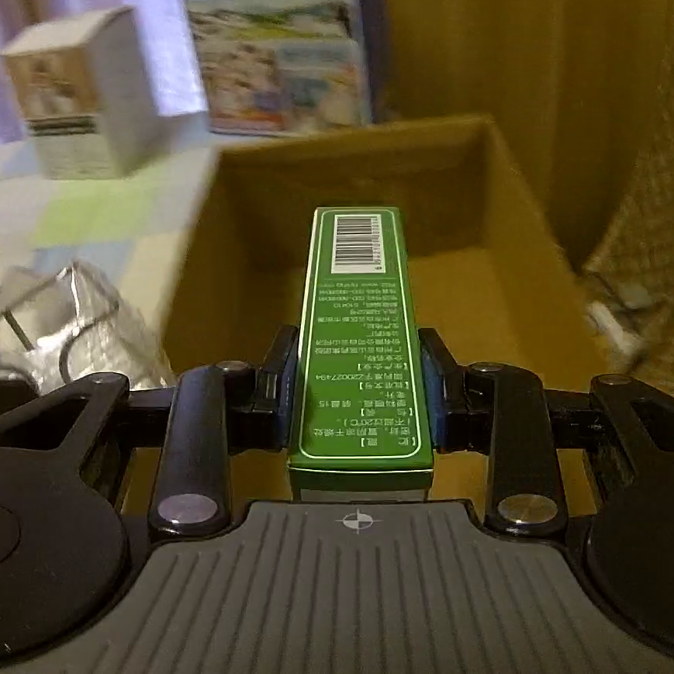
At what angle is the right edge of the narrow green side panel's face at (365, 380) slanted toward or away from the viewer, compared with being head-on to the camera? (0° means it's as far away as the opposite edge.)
Toward by 3 degrees

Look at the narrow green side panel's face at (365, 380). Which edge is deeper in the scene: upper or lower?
Upper

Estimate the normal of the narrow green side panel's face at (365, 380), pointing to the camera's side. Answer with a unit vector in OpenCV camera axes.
[-0.07, -0.69, -0.72]

